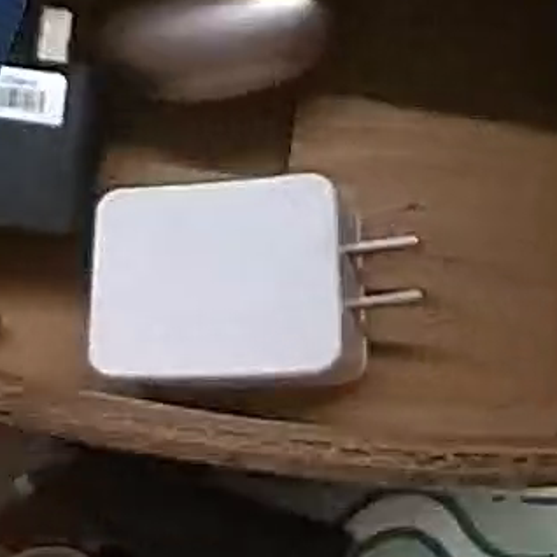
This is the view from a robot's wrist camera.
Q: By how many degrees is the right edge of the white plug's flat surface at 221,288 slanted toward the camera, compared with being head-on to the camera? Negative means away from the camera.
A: 13
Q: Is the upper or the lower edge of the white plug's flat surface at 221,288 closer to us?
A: The lower edge.
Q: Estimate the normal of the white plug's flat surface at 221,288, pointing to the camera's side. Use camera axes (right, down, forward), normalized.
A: x=-0.18, y=-0.18, z=-0.97
